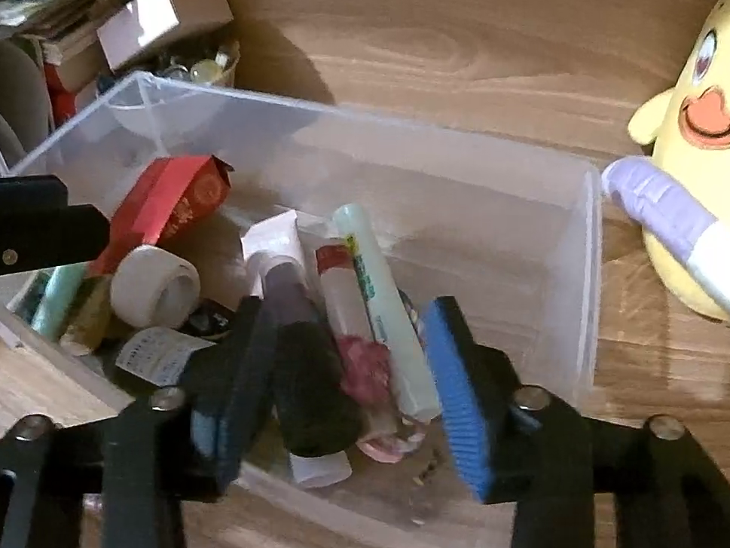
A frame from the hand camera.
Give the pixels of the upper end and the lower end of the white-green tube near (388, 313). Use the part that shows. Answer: (349, 203) and (426, 422)
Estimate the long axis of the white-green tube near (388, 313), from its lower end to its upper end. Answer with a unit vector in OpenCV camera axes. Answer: x=-0.26, y=-0.76, z=0.59
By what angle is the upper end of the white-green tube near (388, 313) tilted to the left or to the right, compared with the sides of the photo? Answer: Left by 19°.
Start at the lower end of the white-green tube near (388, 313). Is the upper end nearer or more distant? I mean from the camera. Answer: More distant.
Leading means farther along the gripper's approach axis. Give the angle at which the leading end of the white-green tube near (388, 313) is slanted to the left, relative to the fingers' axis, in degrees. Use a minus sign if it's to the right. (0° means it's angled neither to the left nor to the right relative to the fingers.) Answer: 15
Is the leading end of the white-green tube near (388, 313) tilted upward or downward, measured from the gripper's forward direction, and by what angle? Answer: Up by 27°.
